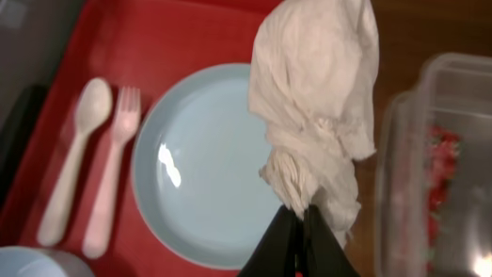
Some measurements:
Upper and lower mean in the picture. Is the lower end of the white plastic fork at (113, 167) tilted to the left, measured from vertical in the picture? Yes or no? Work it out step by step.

Ends: lower (90, 258); upper (134, 87)
Result: Yes

